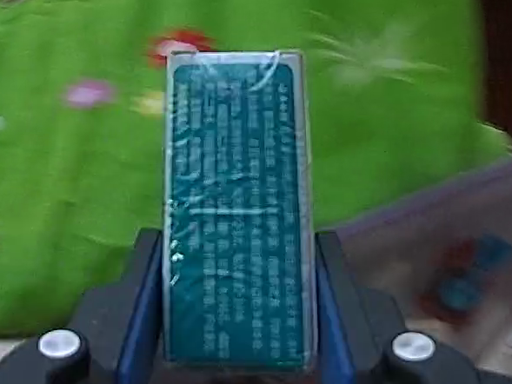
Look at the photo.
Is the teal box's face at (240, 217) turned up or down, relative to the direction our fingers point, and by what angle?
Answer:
37 degrees up
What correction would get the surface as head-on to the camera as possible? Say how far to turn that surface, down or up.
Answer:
Turn it 11 degrees down
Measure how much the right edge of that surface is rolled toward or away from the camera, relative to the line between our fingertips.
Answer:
1 degree toward
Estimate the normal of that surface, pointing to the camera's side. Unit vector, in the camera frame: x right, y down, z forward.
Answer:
(0.02, -0.23, -0.97)
